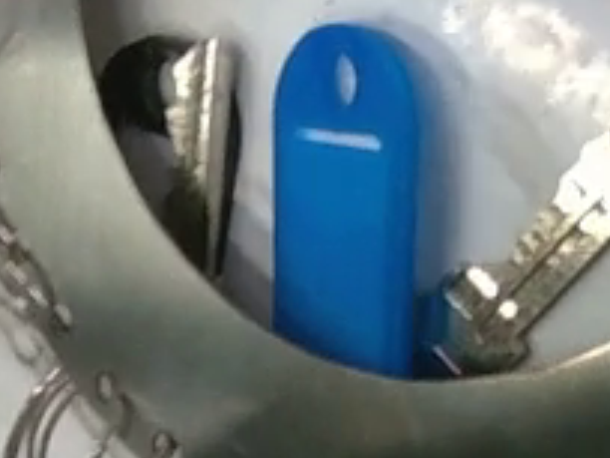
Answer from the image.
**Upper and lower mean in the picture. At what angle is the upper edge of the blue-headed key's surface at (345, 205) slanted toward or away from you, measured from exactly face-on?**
Toward me by 4 degrees

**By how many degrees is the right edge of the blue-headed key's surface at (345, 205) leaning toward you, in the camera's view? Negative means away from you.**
36

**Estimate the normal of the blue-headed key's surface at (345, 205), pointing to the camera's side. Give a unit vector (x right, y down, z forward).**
(-0.62, 0.08, -0.78)

